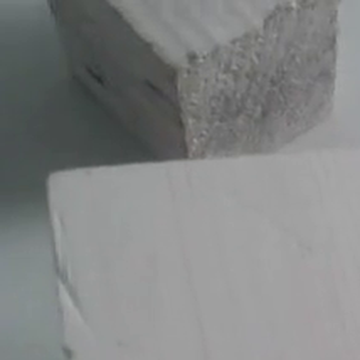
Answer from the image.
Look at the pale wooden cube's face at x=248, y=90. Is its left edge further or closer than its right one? Closer
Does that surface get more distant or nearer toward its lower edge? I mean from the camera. More distant
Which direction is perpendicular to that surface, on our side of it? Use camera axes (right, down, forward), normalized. x=0.61, y=0.63, z=-0.48
